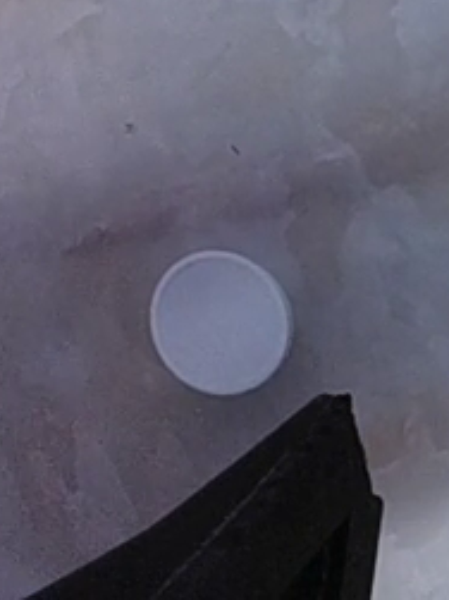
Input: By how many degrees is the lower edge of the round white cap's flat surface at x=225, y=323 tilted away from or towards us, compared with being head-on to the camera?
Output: towards us by 3 degrees
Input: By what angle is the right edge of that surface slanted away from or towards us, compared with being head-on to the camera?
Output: towards us by 8 degrees
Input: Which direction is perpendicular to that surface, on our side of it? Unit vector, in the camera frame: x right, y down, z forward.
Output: [-0.13, -0.08, -0.99]
